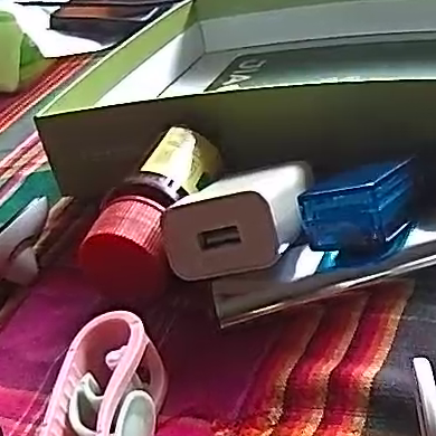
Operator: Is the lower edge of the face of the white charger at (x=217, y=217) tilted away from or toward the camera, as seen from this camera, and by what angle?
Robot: away from the camera by 17 deg
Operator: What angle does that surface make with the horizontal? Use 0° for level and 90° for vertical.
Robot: 71 deg
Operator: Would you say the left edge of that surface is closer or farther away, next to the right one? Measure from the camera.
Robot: farther away
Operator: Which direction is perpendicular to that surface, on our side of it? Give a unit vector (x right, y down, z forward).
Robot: (-0.39, 0.27, -0.88)
